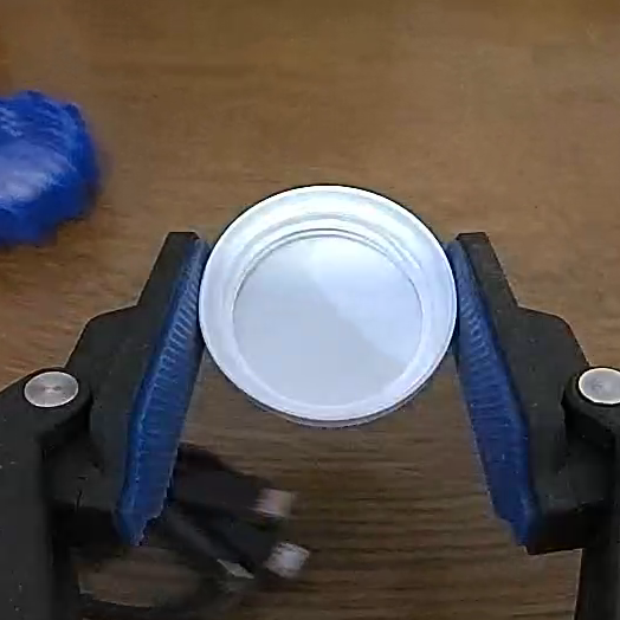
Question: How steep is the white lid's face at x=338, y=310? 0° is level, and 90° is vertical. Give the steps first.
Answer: Normal (right, down, forward): [-0.09, -0.19, -0.98]
Up: [-0.02, -0.55, -0.83]
Result: 23°

